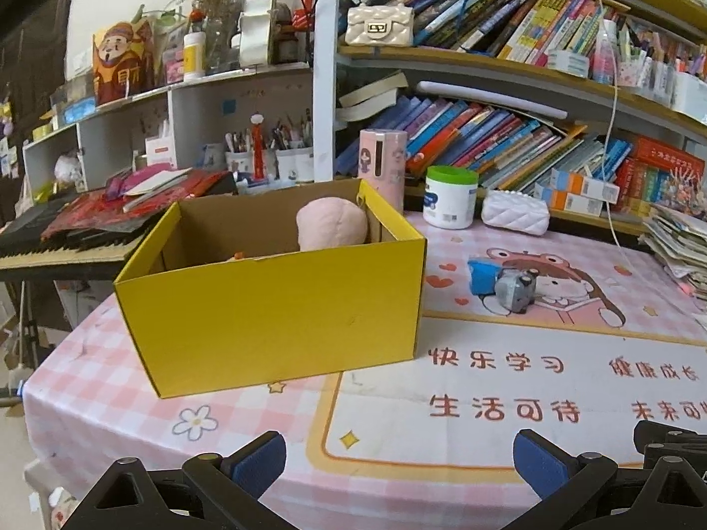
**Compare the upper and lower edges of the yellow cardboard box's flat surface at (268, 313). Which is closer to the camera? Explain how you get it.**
Normal (right, down, forward): (0.20, 0.44, -0.88)
Result: upper

